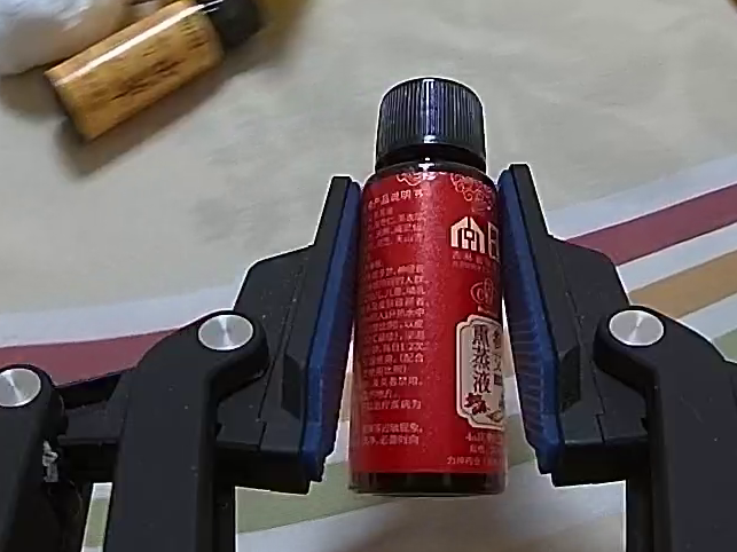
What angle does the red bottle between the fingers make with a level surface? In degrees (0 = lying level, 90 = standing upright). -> 11 degrees
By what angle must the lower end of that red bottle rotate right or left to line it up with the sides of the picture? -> turn it 1 degree right
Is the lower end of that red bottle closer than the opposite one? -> yes
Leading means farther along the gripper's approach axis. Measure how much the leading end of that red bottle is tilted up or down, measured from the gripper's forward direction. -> 39 degrees up
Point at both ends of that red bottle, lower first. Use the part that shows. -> [421, 495] and [429, 79]
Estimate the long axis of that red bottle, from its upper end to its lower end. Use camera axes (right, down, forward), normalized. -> (-0.05, 0.96, -0.26)
